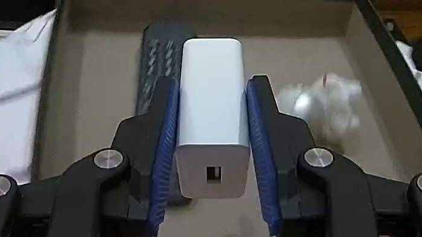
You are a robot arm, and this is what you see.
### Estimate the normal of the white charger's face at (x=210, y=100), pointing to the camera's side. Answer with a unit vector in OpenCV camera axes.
x=0.03, y=-0.62, z=-0.79

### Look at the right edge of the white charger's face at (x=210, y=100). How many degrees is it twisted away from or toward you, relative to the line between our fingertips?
away from me by 1°

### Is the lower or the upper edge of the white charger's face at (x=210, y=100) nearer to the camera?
the lower edge

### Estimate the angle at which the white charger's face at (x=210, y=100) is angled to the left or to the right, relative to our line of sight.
to the right by 2°

